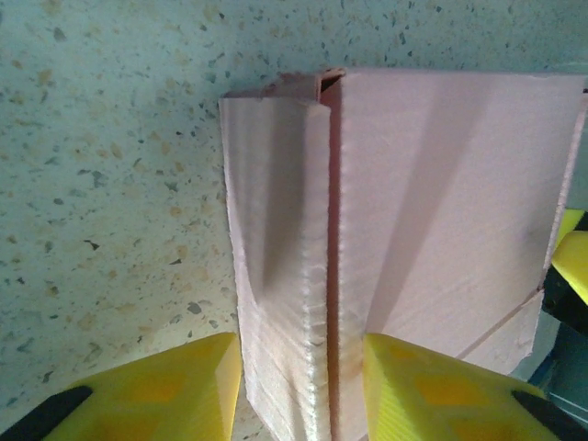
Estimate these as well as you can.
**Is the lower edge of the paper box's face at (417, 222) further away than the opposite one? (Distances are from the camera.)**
yep

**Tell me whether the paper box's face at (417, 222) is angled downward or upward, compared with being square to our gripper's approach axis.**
up

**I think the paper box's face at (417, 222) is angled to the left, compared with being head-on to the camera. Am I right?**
nope

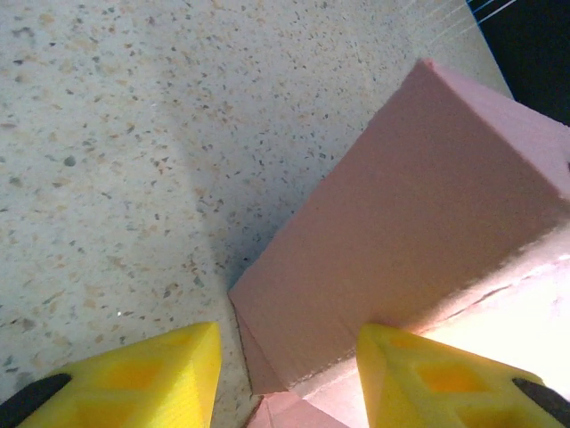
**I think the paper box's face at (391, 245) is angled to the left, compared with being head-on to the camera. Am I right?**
yep

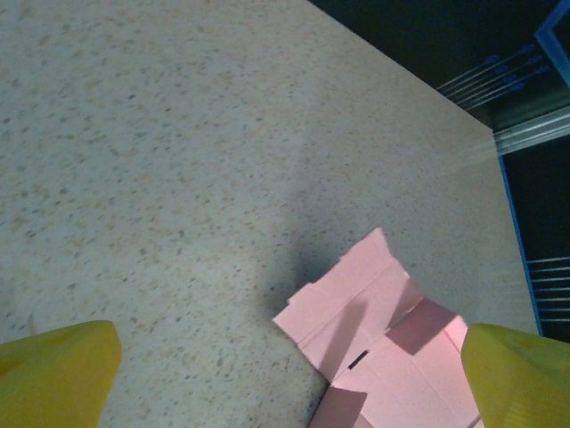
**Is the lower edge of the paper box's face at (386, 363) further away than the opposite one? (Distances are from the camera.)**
yep

